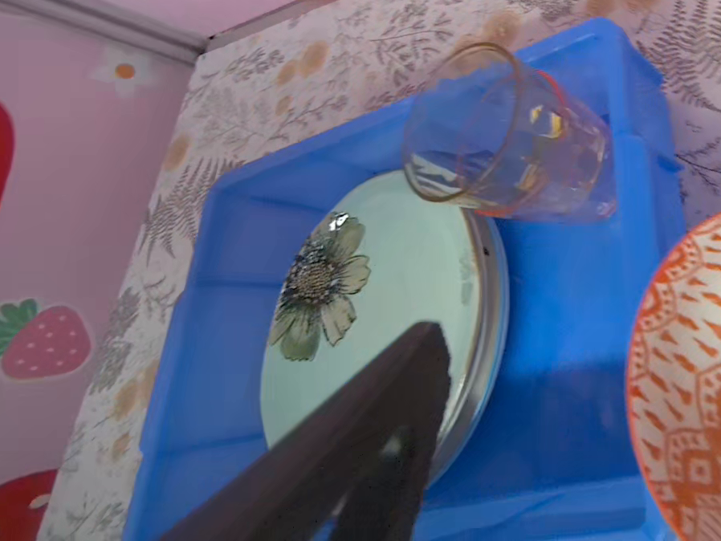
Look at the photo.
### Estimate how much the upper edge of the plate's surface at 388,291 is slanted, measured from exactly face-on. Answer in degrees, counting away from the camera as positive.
6

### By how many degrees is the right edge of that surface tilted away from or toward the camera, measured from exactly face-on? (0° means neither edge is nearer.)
toward the camera by 50 deg

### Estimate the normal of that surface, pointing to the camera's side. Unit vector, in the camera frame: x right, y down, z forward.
(-0.79, -0.10, -0.60)

